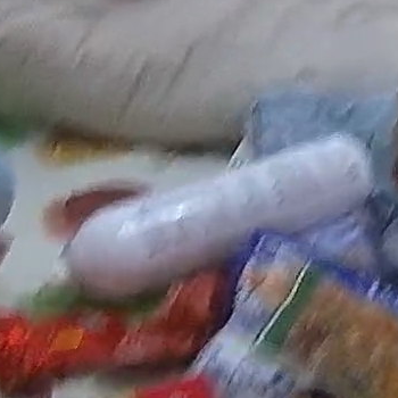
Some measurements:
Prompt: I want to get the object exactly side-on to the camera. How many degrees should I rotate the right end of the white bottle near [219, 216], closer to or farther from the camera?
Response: Turn it 26° closer to the camera.

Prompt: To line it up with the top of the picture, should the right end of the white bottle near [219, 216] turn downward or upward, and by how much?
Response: Turn it 21° down.

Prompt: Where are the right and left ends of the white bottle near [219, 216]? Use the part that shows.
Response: [369, 161] and [70, 275]

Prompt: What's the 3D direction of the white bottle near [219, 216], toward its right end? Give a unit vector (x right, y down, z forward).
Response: [0.86, -0.31, 0.40]

